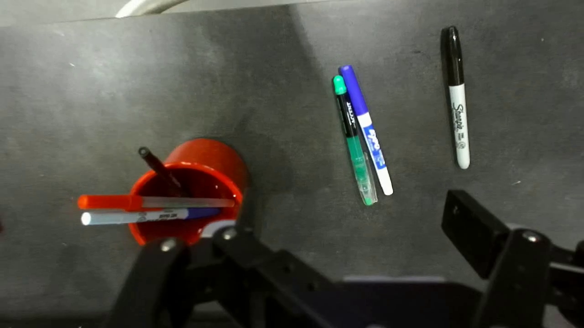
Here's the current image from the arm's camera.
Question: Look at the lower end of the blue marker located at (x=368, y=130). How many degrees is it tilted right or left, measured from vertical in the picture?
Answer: 19° right

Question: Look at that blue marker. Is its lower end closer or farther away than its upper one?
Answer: farther away

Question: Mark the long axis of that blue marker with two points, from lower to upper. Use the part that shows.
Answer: (x=390, y=194) and (x=346, y=65)

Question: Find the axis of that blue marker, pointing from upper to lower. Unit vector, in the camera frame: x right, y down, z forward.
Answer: x=0.38, y=0.85, z=0.37

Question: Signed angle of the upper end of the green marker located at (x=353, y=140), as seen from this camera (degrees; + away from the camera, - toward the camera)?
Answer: -20

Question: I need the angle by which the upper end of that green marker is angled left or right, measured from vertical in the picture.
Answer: 15° left

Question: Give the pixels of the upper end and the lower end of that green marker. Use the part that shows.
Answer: (x=336, y=75) and (x=370, y=205)

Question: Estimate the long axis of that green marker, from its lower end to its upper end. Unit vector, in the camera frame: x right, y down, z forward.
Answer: x=-0.30, y=-0.89, z=-0.33

